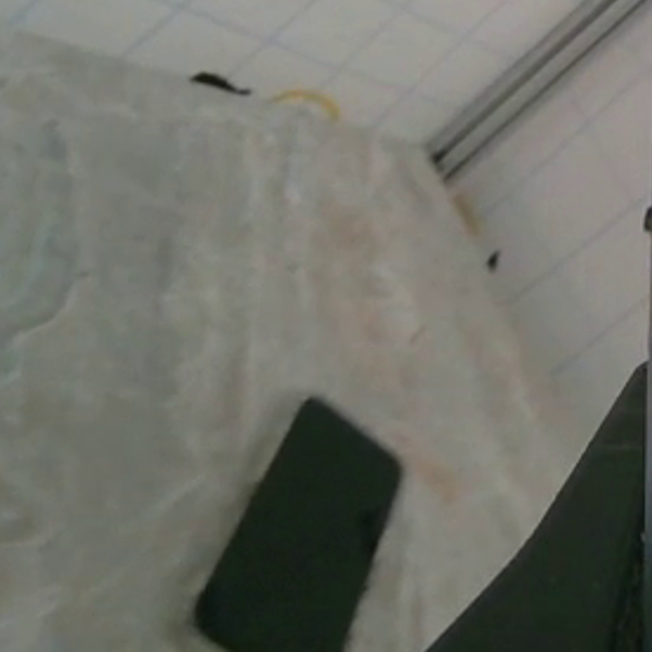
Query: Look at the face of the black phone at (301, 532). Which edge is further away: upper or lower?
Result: Upper.
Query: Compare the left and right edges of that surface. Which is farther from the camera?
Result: Right.
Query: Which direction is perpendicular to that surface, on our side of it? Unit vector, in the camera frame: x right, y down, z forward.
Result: (0.60, -0.56, -0.58)
